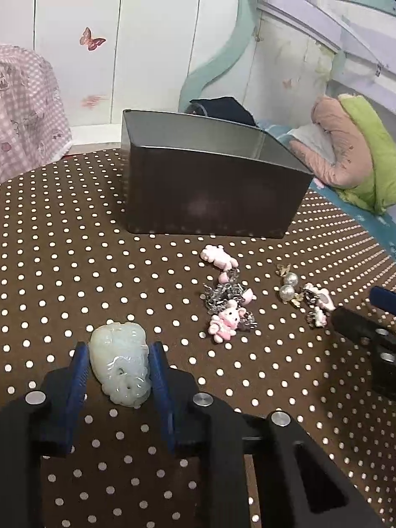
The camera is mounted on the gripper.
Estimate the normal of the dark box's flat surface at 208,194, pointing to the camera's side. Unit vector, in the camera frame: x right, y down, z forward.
(0.24, 0.74, -0.63)
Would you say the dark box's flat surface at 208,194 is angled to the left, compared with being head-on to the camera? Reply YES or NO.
NO
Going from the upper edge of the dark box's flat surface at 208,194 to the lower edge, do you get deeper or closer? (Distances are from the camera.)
deeper
